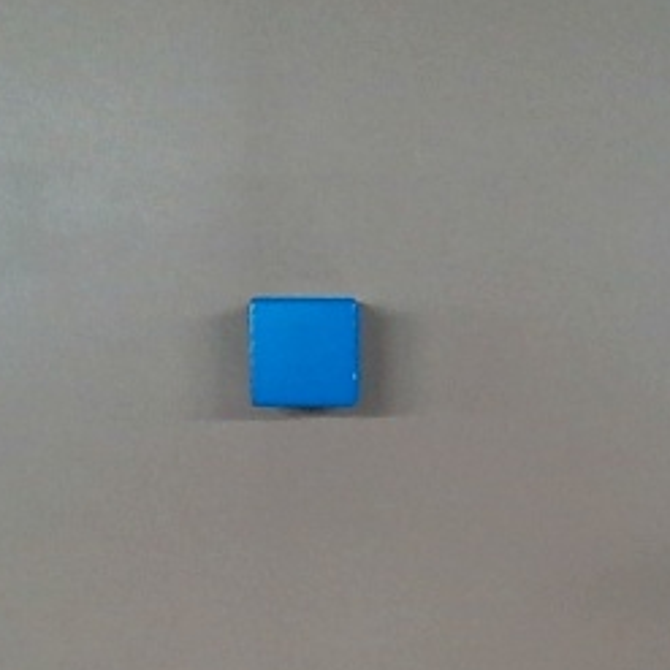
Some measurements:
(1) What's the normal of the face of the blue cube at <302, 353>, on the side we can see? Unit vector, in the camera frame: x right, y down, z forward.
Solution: (-0.04, 0.02, -1.00)
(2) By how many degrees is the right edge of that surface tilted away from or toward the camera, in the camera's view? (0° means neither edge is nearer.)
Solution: Toward by 4°
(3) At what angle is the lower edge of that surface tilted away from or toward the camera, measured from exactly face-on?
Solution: Away by 2°
